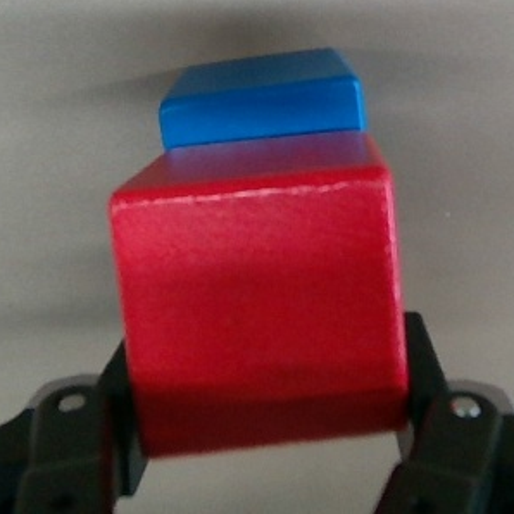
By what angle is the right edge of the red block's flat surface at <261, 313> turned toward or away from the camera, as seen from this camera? toward the camera by 6°
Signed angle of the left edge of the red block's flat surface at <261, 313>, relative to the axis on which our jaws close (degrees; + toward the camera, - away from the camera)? -1
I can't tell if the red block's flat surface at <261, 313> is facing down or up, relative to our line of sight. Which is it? down
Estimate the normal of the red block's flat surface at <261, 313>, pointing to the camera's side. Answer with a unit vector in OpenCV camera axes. x=-0.11, y=0.32, z=-0.94
